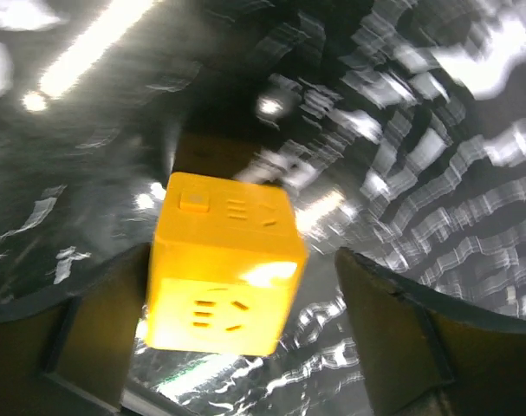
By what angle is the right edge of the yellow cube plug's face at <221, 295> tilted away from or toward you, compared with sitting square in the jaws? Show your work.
Normal (right, down, forward): (0.11, 0.45, -0.89)
Line between the fingertips: (1.00, 0.01, 0.04)
Result: 5° away
